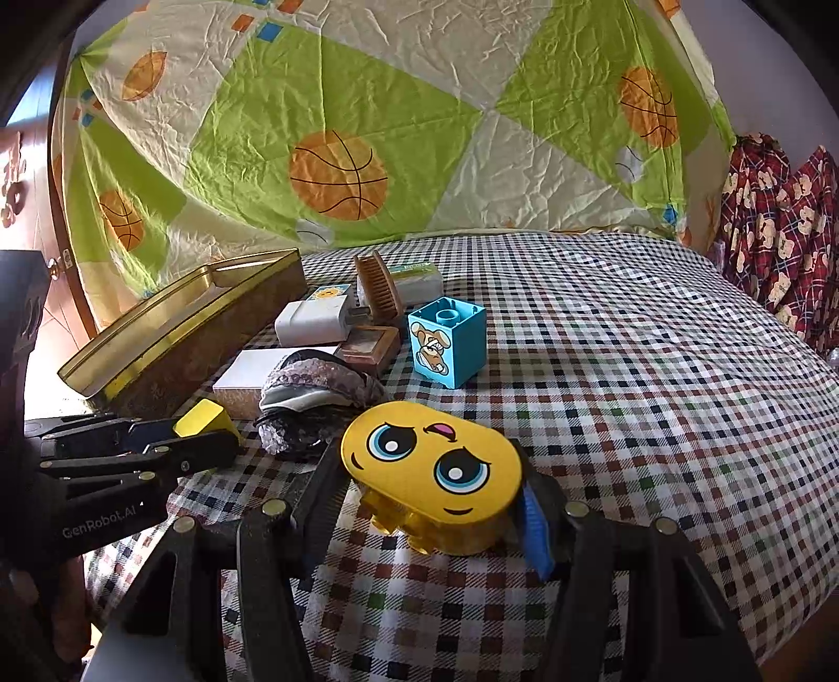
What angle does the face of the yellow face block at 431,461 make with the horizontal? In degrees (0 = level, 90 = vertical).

4 deg

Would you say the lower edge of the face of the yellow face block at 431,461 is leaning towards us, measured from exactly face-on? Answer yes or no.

yes

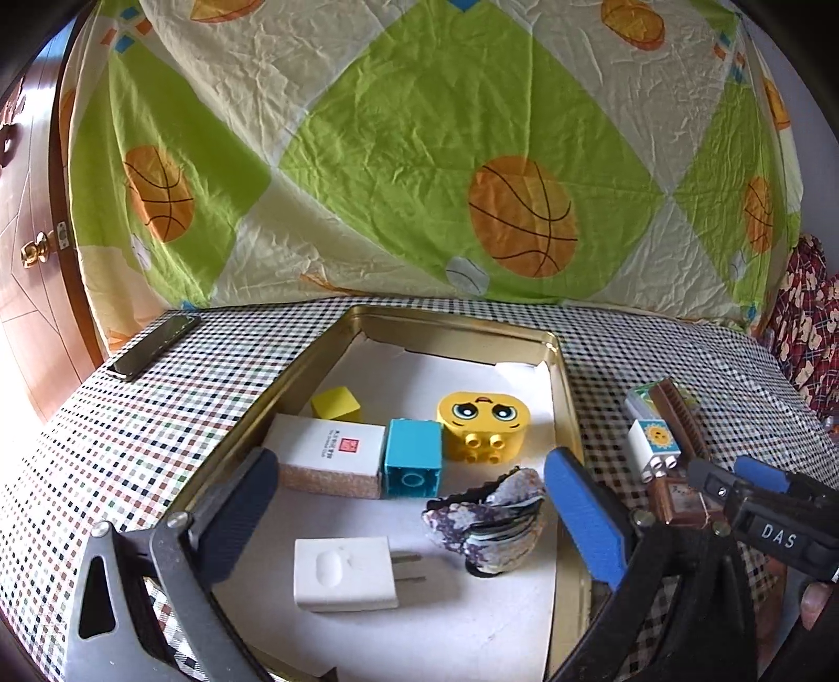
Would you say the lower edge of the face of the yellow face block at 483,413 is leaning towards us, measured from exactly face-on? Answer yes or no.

yes

